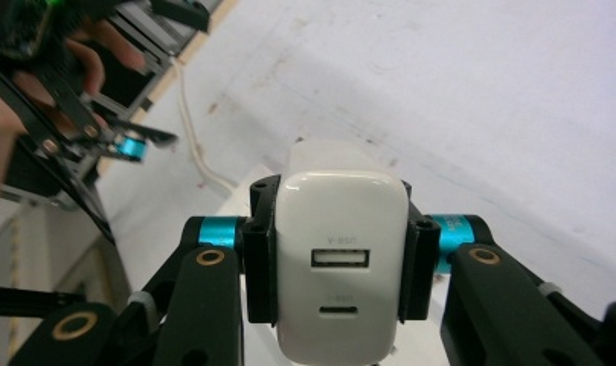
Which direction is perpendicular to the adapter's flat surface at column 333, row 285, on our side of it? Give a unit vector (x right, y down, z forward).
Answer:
x=0.01, y=0.23, z=-0.97
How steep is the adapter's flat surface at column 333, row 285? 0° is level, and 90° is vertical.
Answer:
48 deg
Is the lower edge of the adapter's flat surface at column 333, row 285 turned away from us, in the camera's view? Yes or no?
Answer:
Yes
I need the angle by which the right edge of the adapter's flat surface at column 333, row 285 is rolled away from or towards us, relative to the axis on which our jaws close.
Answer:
Towards us by 2 deg
